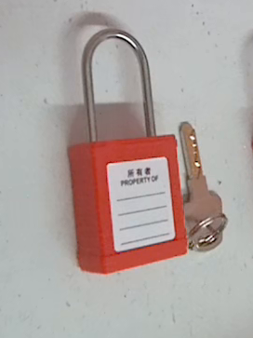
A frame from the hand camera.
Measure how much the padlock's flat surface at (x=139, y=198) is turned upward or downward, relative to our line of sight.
1° upward

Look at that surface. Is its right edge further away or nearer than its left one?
further away

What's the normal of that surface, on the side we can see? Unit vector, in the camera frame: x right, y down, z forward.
(0.52, -0.04, -0.86)

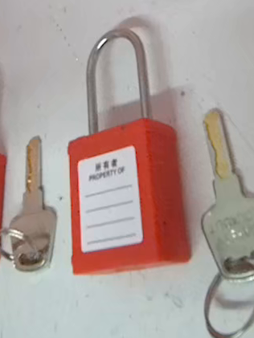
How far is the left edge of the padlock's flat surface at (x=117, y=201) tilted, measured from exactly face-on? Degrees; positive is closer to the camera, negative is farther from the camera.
-38

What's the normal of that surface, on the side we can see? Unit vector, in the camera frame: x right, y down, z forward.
(-0.60, -0.12, -0.79)

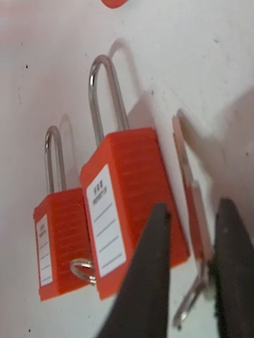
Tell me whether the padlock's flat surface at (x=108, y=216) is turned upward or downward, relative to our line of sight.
downward

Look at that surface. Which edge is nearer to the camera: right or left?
the right edge

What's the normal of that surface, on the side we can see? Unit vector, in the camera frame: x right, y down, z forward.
(-0.90, 0.13, -0.42)

